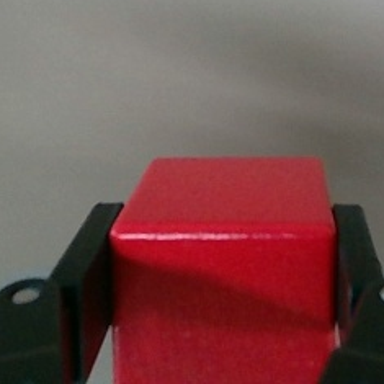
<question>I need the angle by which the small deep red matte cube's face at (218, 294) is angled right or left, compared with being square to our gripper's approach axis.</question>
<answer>0 degrees</answer>
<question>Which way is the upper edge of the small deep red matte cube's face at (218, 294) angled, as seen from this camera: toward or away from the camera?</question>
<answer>toward</answer>
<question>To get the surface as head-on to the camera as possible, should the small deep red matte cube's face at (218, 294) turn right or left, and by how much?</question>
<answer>turn it 4 degrees right</answer>
